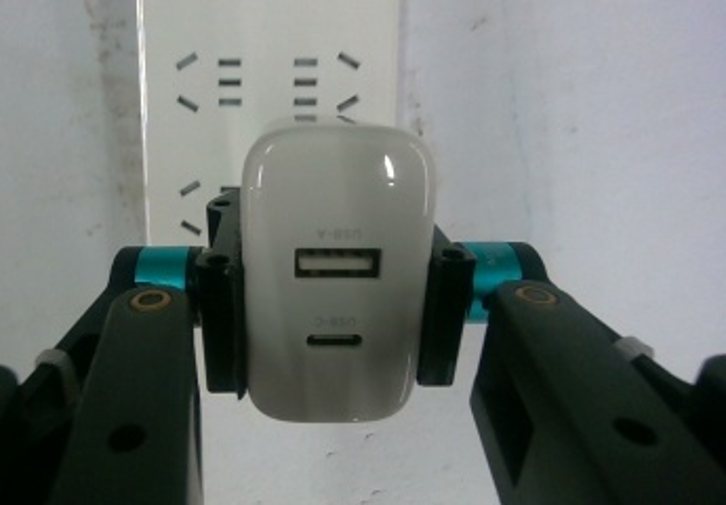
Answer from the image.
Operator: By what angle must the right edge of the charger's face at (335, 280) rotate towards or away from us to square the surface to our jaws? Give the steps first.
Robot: Normal (right, down, forward): x=0.14, y=0.28, z=-0.95
Line between the fingertips: x=0.98, y=0.01, z=0.19
Result: Turn it 2° away from us.
